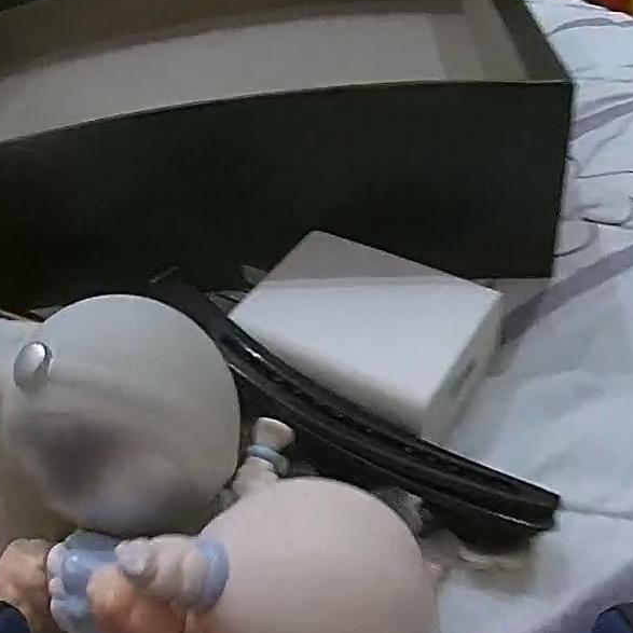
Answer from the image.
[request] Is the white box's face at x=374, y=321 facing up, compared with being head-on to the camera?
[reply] Yes.
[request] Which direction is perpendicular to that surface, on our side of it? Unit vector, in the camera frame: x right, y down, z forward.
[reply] x=-0.11, y=-0.71, z=-0.70
